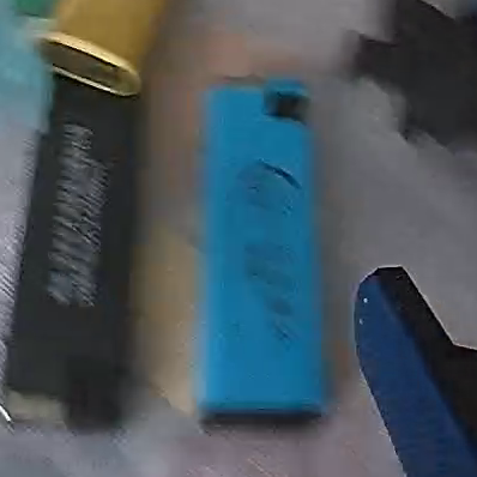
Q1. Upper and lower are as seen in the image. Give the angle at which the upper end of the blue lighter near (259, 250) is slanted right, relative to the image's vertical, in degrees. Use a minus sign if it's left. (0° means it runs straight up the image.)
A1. 0

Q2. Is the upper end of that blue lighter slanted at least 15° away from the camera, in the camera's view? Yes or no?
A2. yes

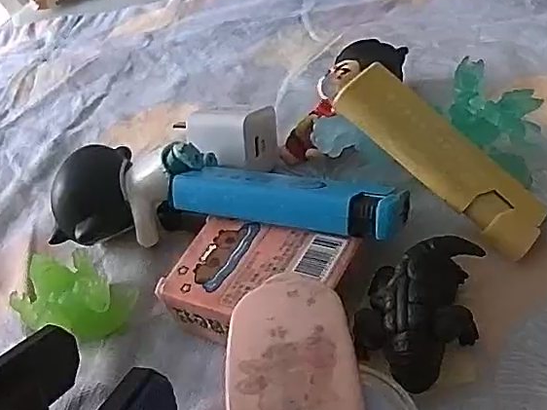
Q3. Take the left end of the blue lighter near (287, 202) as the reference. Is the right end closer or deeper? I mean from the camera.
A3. closer

